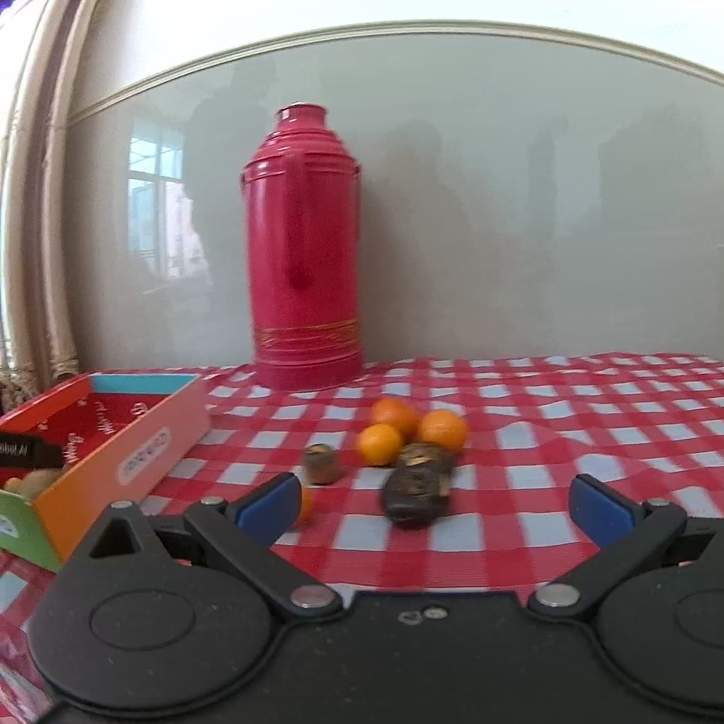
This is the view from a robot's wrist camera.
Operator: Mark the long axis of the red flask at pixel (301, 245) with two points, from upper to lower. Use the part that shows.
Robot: (304, 103) and (309, 389)
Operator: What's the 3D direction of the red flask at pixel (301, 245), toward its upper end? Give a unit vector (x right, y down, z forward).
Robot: (-0.05, -0.96, -0.27)
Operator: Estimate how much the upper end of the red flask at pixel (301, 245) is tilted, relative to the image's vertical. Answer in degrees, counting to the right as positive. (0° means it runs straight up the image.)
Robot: -1
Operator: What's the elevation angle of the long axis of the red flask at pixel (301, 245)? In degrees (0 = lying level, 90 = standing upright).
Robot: 88 deg
